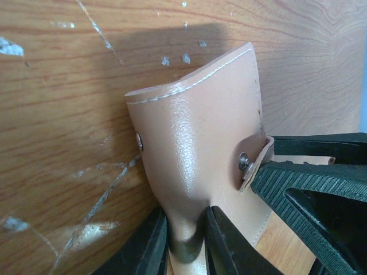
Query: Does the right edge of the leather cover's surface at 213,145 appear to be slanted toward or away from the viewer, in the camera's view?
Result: Away.
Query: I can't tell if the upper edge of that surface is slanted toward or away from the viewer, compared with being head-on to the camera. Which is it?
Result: Toward.
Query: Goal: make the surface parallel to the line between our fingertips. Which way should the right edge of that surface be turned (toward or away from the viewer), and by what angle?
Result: Turn it toward the viewer by 47°.
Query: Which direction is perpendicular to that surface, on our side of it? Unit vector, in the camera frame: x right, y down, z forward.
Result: (0.73, 0.13, -0.67)
